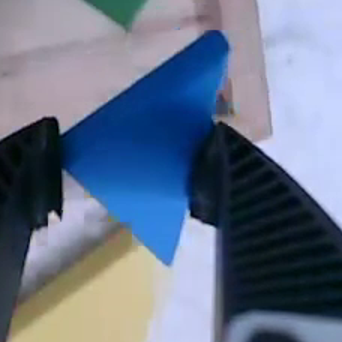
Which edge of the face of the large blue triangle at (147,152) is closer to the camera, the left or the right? Left
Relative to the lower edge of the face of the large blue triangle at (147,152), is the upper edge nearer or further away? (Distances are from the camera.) Nearer
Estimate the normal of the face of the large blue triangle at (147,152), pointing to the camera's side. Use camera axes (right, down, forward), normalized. (0.19, 0.53, -0.82)
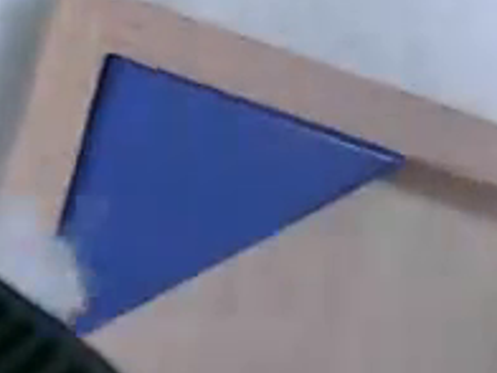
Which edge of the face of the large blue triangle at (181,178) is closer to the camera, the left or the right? Left
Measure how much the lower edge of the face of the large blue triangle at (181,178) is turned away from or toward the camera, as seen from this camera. 2° toward
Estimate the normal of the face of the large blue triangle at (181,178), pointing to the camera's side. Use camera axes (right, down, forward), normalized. (0.31, -0.03, -0.95)
